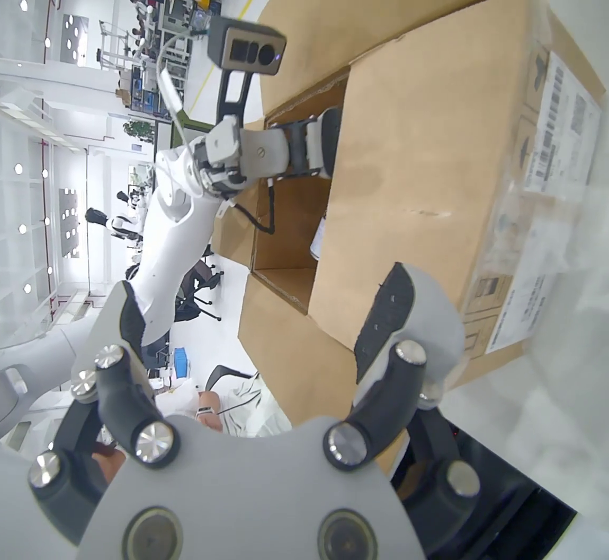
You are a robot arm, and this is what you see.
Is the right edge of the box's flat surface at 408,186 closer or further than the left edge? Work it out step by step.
Normal (right, down, forward): [-0.80, 0.06, -0.60]
Result: Closer.
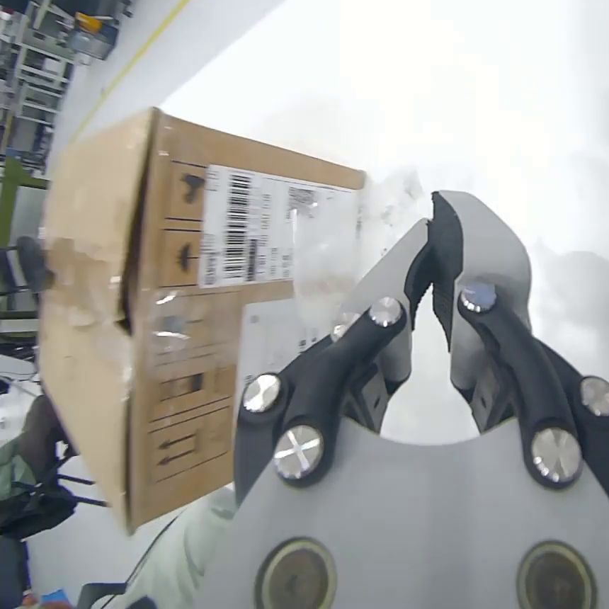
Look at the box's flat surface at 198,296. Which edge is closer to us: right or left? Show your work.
Normal (right, down, forward): [0.59, 0.16, -0.79]
Result: The left edge.
